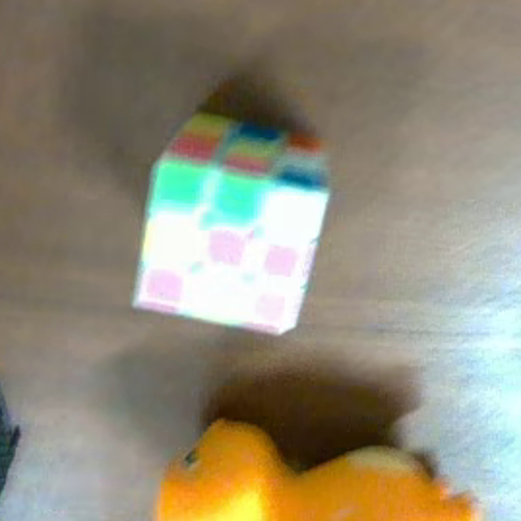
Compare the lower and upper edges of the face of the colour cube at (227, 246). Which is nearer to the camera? Upper
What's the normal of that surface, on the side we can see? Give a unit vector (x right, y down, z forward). [-0.07, 0.48, -0.88]
